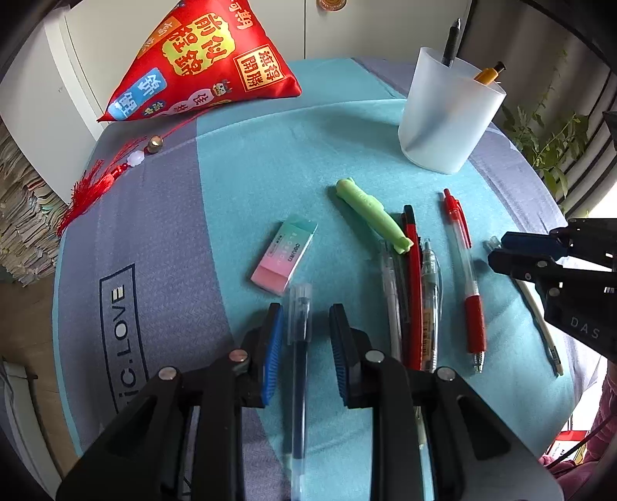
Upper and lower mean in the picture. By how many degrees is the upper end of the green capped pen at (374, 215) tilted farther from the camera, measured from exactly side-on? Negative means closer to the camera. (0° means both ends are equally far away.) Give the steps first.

Ends: upper (338, 180); lower (408, 251)
Axis, lower to upper (right, down, forward): x=-0.54, y=-0.72, z=0.44
Result: 23

